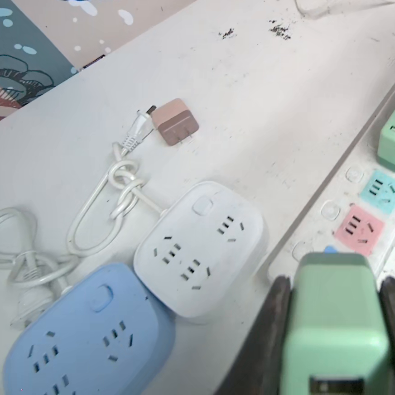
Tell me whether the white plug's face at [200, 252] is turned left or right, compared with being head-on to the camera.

Left.

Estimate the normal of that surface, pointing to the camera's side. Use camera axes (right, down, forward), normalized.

[-0.39, -0.46, -0.80]

